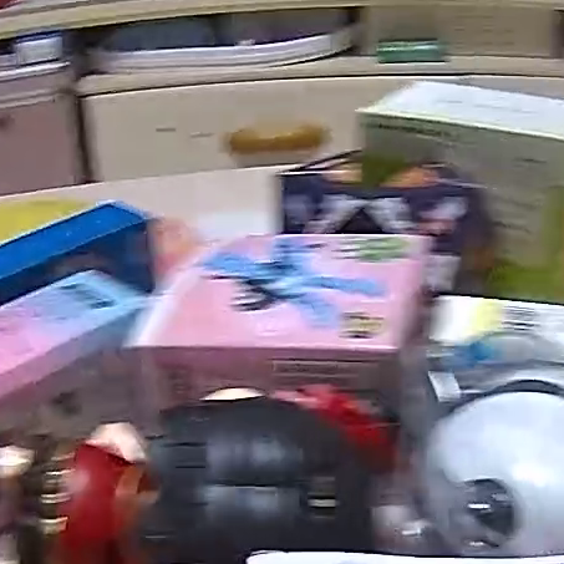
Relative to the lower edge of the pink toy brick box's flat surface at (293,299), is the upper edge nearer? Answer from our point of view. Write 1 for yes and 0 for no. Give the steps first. Normal (right, down, forward): x=-0.09, y=-0.90, z=-0.43
Result: 0
